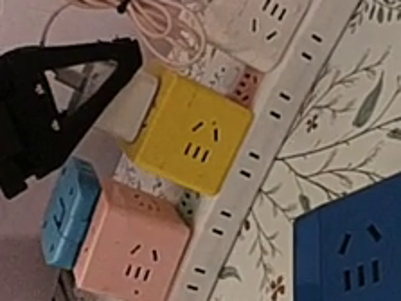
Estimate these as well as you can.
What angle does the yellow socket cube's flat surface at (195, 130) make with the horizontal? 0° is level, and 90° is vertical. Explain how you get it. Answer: Normal (right, down, forward): x=0.26, y=0.28, z=-0.92
Up: x=-0.84, y=-0.37, z=-0.40
Result: 87 degrees
